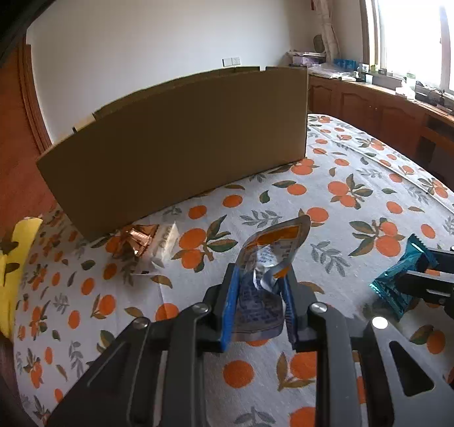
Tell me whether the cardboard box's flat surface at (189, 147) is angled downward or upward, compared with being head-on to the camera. down
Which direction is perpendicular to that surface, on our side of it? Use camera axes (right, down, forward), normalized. x=0.36, y=0.63, z=-0.69
